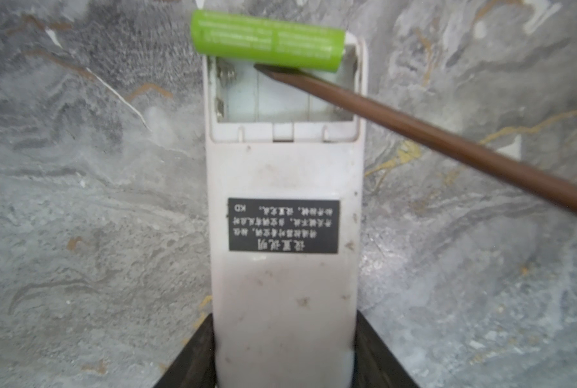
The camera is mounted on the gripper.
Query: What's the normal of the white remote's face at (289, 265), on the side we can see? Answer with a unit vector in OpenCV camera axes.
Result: [-0.02, 0.09, -1.00]
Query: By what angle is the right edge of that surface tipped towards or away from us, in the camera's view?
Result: towards by 1°
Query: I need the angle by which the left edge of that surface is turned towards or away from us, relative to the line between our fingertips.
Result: away by 3°
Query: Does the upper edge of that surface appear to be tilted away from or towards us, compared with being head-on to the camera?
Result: towards
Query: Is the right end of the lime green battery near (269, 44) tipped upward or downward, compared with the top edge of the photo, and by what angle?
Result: down by 11°
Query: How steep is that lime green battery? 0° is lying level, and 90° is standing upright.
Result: 4°
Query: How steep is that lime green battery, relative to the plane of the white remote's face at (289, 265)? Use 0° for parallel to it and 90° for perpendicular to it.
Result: 3°
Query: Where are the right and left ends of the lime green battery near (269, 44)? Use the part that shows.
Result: (342, 58) and (190, 29)
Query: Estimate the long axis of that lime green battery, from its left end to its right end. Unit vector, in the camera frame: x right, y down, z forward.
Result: [0.99, 0.15, 0.06]
